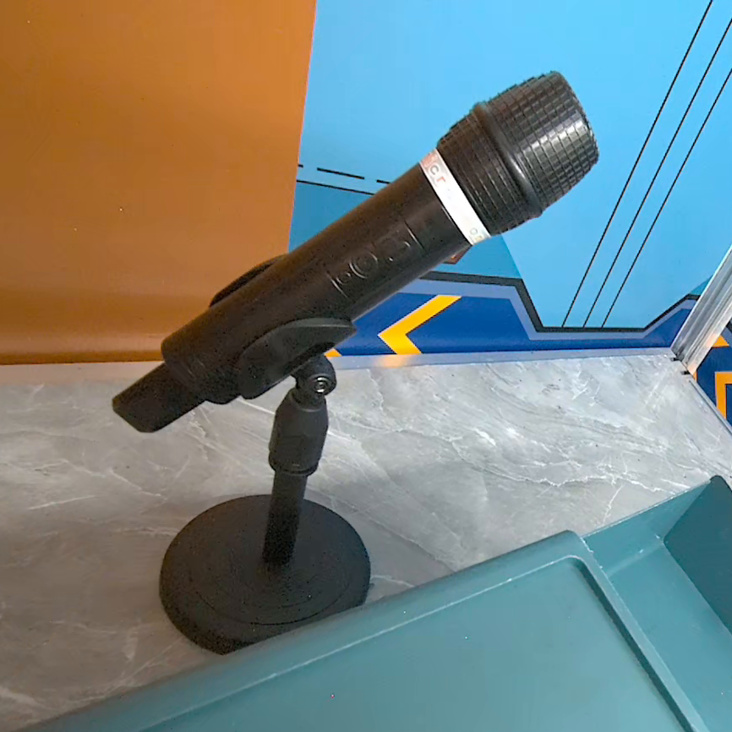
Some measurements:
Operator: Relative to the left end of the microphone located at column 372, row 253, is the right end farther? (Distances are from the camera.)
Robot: no
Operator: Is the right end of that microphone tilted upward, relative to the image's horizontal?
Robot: yes
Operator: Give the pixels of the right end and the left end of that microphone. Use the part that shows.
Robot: column 581, row 107 and column 130, row 424
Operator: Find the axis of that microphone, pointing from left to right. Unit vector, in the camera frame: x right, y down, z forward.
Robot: (0.75, -0.57, -0.33)
